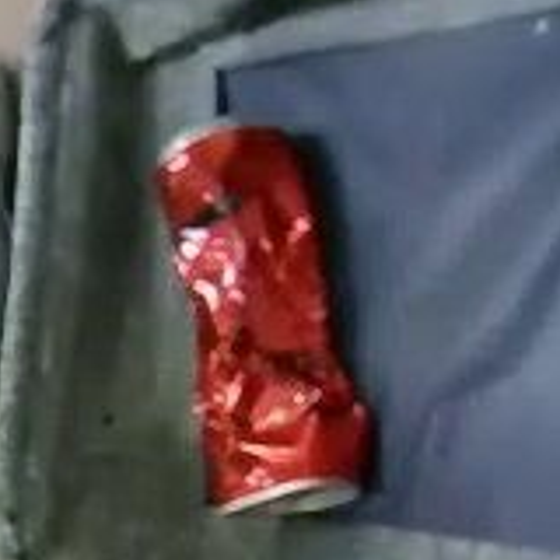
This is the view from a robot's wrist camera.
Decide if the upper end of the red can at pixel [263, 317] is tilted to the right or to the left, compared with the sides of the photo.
left
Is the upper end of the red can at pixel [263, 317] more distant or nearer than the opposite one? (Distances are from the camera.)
more distant
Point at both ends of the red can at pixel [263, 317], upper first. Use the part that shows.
[223, 123] and [290, 514]
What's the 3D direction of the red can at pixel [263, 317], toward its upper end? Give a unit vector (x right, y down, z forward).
(-0.19, -0.96, 0.22)
